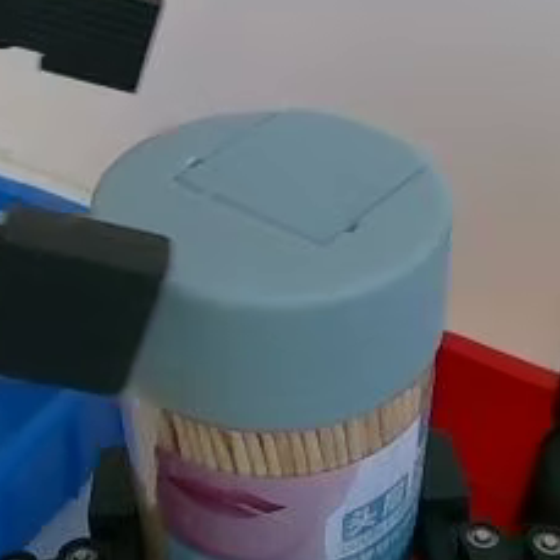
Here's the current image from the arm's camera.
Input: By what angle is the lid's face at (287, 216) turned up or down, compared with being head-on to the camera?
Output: up by 56 degrees
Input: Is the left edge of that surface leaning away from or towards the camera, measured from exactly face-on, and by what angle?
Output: towards by 2 degrees
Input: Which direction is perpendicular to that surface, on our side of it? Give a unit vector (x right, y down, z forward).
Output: (0.02, -0.79, -0.62)
